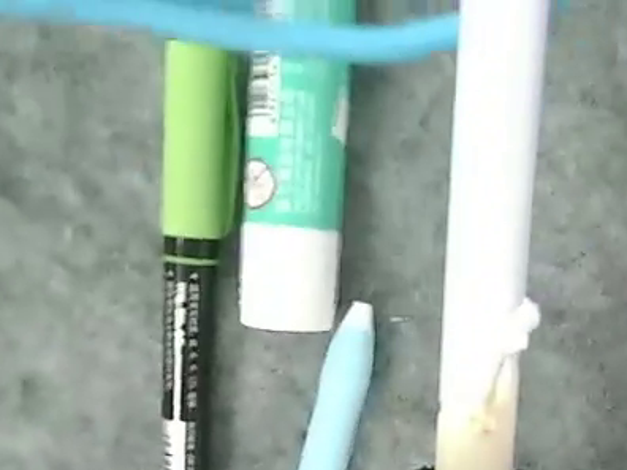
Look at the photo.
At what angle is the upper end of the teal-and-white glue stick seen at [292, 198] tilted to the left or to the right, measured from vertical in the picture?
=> To the right by 4 deg.
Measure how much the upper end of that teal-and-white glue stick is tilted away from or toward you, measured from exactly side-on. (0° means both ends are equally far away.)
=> Away from me by 8 deg.
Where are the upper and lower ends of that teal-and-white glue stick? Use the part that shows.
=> [302, 53] and [284, 331]
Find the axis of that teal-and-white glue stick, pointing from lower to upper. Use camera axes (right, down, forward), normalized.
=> [0.10, -0.99, 0.09]
